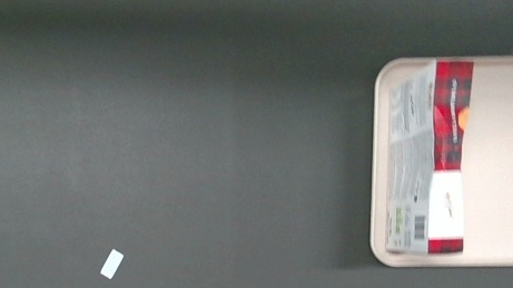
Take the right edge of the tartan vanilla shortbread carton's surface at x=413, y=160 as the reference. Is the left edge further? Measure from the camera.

yes

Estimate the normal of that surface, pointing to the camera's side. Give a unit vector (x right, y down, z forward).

[-0.99, 0.01, -0.14]

